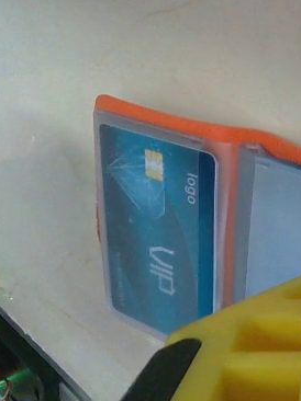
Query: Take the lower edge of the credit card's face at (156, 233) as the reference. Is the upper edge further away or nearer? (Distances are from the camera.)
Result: Nearer
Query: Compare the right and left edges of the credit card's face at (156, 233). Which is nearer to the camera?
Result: Right
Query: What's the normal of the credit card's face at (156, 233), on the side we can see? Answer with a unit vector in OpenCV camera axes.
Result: [-0.73, 0.36, -0.58]
